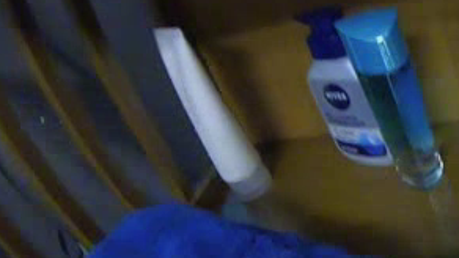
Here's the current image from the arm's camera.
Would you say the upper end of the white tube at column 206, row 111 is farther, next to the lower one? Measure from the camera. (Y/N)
N
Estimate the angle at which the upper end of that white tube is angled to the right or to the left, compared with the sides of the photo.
30° left
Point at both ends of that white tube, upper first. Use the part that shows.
column 161, row 25 and column 259, row 195
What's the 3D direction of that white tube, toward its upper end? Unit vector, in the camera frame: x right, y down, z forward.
[-0.45, -0.79, -0.43]
